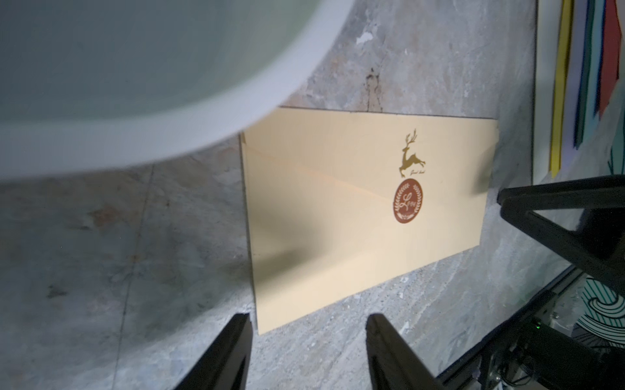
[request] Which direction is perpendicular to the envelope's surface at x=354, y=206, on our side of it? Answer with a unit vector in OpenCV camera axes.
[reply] [0.46, 0.19, -0.87]
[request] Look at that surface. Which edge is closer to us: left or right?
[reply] The left edge.
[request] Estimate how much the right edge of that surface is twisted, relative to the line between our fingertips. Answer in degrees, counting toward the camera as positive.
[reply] -27
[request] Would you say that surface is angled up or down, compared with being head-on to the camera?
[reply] Down.
